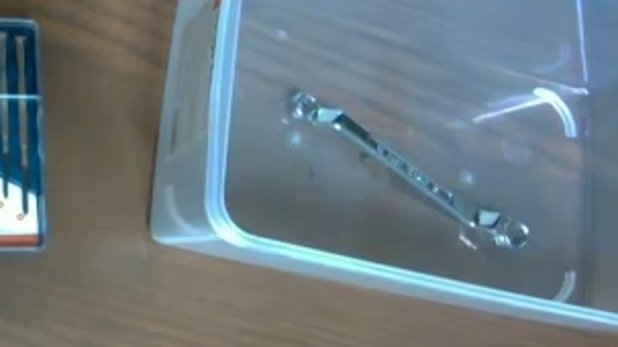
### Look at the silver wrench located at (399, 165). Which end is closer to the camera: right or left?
left

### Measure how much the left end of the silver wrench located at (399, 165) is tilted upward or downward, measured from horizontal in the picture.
34 deg up

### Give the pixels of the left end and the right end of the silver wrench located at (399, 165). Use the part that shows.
(293, 93) and (521, 247)

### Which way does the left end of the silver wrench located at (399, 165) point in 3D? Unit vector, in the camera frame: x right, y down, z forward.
(-0.73, -0.55, -0.40)

